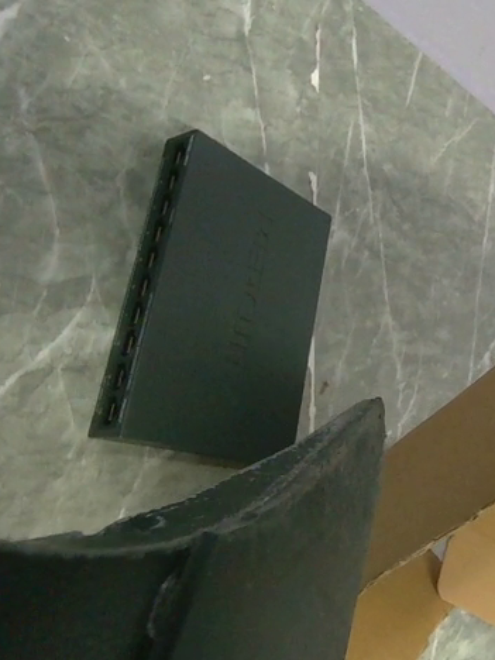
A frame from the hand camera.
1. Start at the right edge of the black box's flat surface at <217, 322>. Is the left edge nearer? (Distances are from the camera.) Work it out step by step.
Normal (right, down, forward): [0.62, -0.09, -0.78]
Result: Yes.
